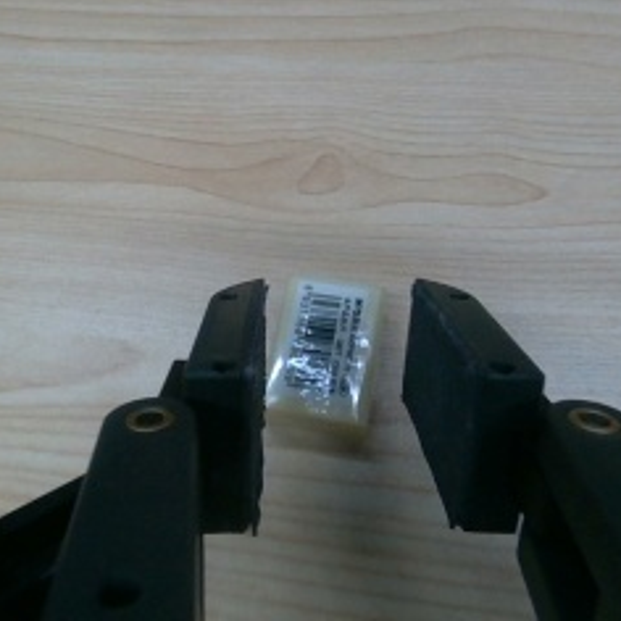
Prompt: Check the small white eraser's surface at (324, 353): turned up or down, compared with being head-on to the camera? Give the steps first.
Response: Normal (right, down, forward): [-0.04, -0.43, -0.90]
Result: up

